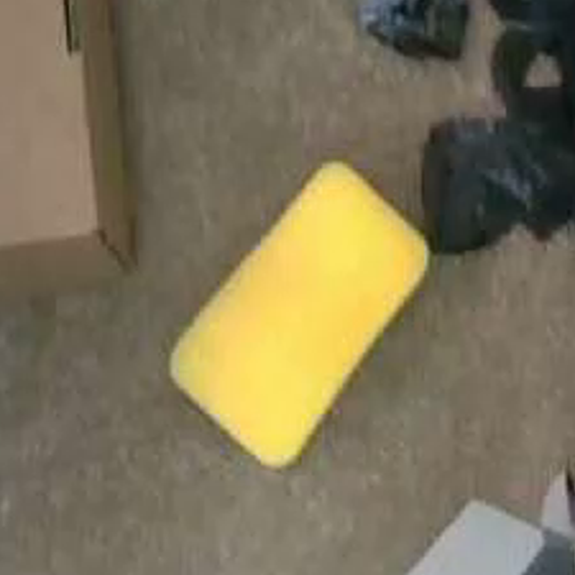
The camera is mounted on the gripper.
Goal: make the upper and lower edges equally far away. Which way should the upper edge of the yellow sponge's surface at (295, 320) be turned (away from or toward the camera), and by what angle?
Turn it 8° toward the camera.

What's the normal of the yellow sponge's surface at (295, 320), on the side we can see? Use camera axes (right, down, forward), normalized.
(-0.02, -0.17, -0.99)

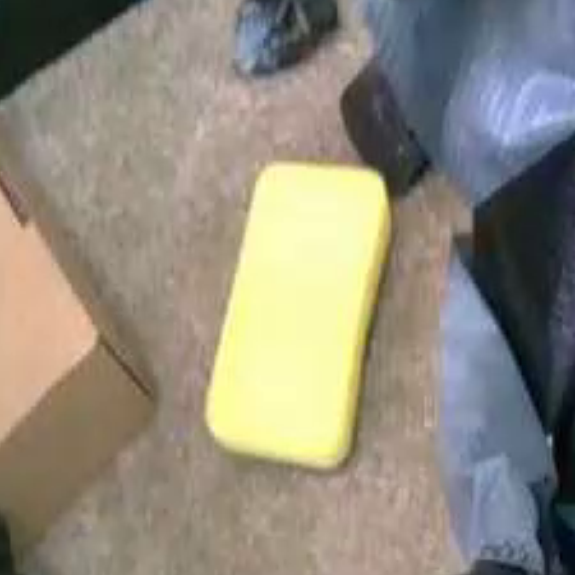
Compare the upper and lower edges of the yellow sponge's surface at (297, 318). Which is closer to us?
Lower.

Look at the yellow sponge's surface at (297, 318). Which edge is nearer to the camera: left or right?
Right.

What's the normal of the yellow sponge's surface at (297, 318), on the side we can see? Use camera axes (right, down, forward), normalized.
(-0.32, -0.42, -0.85)

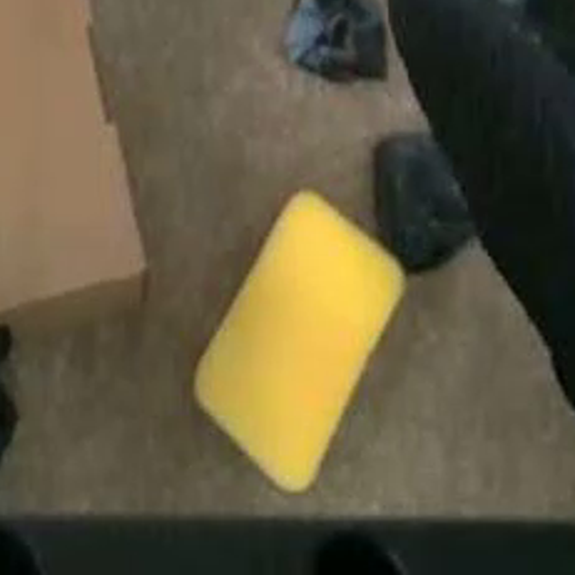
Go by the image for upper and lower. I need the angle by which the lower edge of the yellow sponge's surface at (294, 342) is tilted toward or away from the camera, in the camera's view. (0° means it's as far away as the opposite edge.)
7° toward.

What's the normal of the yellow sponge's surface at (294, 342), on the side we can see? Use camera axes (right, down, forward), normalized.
(0.12, -0.17, -0.98)

